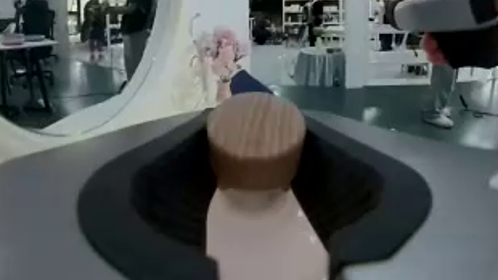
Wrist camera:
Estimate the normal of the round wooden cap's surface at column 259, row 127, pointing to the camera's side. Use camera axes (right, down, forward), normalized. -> [0.05, -0.57, -0.82]
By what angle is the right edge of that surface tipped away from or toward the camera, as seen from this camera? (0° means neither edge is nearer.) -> 5 degrees away
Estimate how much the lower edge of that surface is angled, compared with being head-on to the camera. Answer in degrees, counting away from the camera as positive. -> -38
